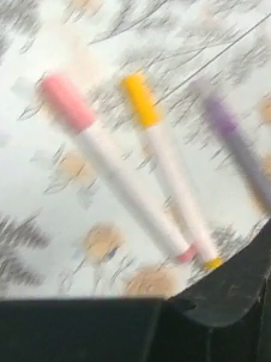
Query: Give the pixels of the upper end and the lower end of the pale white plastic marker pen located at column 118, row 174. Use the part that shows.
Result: column 46, row 77 and column 185, row 264
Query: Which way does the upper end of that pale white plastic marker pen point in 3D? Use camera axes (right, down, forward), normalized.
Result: x=-0.56, y=-0.82, z=-0.14
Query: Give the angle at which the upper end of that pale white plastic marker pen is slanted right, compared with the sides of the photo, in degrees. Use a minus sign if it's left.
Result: -37
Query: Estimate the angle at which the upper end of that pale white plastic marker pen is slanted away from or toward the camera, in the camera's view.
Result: Toward by 7 degrees.
